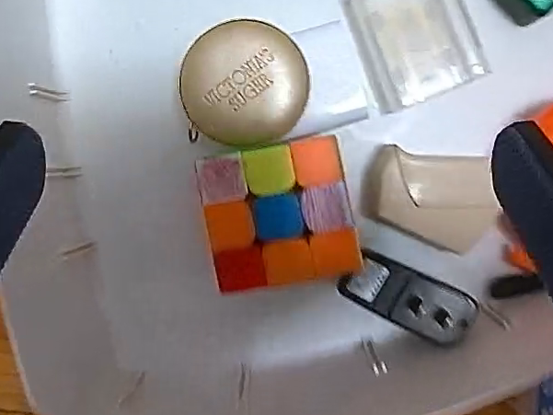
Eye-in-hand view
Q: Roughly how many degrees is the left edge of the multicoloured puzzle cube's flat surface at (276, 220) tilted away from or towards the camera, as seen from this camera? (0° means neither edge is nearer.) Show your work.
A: Normal (right, down, forward): x=-0.01, y=0.09, z=-1.00
Result: 0°
